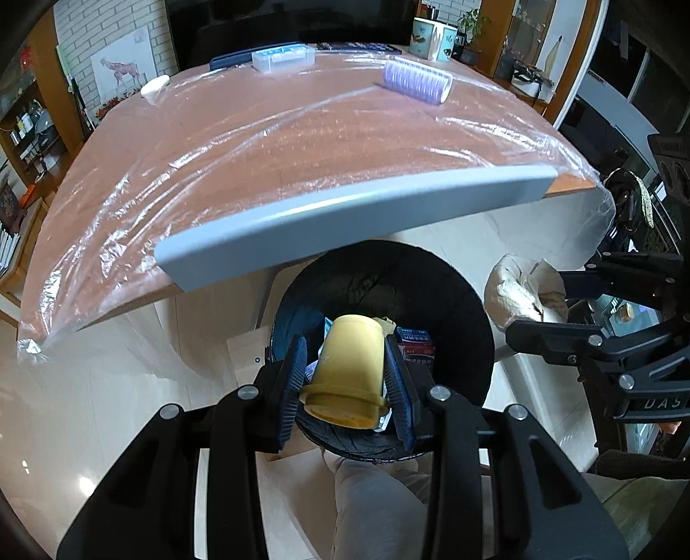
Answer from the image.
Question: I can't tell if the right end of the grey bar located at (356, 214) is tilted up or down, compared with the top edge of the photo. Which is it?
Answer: Up

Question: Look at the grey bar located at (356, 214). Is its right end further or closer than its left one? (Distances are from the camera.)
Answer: Further

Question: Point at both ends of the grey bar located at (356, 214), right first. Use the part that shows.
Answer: (558, 182) and (159, 273)

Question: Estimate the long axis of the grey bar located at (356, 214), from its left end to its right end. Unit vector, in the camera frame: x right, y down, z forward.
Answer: x=0.94, y=-0.28, z=0.19

